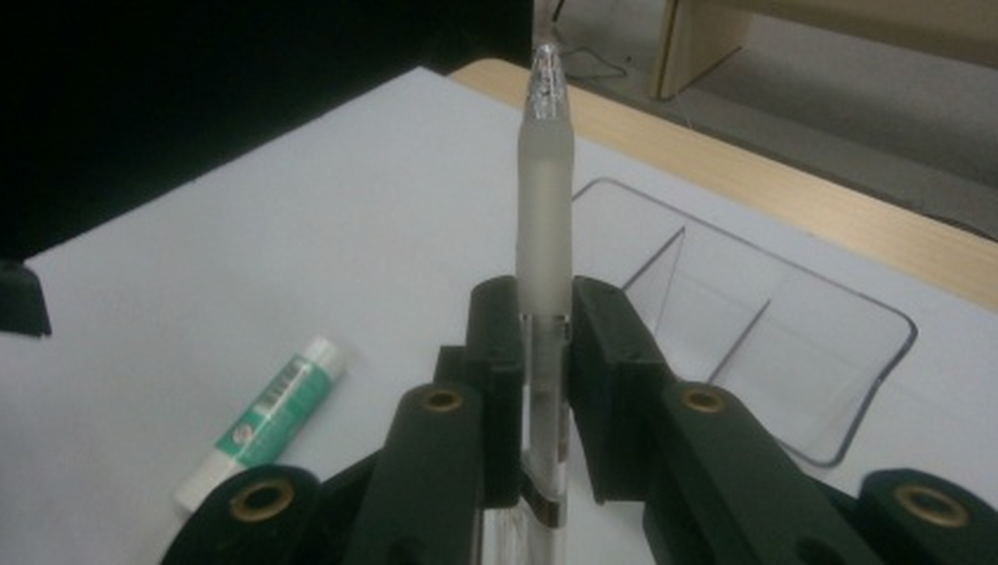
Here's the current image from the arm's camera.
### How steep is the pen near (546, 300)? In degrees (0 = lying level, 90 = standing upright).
38°.

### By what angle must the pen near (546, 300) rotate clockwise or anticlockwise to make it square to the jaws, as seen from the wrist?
Turn it anticlockwise by 1°.

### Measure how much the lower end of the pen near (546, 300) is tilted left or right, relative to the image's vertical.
0°.

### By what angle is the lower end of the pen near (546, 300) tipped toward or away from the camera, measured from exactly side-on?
Toward the camera by 2°.

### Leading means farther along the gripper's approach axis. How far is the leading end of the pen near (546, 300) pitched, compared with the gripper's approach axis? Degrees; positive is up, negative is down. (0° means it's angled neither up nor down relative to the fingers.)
68

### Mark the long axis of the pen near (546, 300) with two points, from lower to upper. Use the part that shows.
(543, 563) and (548, 45)

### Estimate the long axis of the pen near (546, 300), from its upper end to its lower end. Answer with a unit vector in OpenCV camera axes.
[-0.01, 1.00, -0.07]

